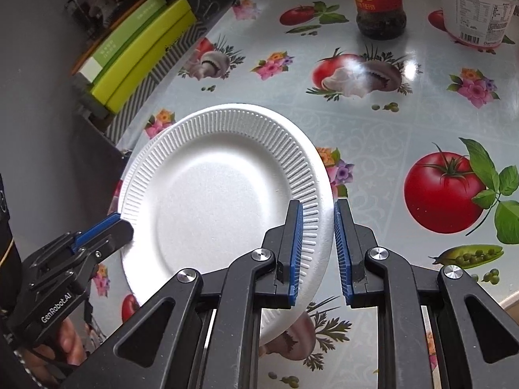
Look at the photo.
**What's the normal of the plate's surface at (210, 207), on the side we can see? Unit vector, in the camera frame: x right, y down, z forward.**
(-0.41, -0.27, -0.87)

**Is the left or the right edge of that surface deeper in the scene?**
Left

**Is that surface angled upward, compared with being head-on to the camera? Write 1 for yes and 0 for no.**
1

